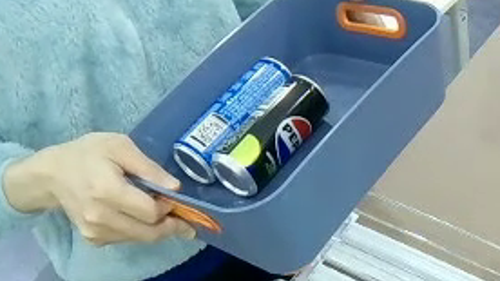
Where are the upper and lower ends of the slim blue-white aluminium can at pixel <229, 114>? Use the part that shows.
<282, 63> and <179, 167>

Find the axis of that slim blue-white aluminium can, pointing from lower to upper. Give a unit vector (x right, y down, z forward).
[0.64, -0.69, 0.36]

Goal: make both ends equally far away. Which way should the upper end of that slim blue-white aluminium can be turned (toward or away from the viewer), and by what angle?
Turn it toward the viewer by 22°.

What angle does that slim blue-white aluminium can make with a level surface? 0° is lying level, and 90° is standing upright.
3°.

